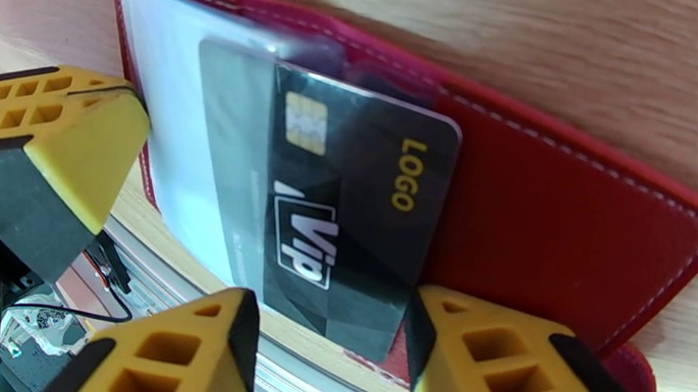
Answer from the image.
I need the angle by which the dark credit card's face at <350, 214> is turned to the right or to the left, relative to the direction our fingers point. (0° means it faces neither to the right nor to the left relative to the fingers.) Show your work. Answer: Normal (right, down, forward): [-0.47, 0.55, -0.70]
Fingers: [-0.04, -0.66, 0.75]
Result: To the left by 30°
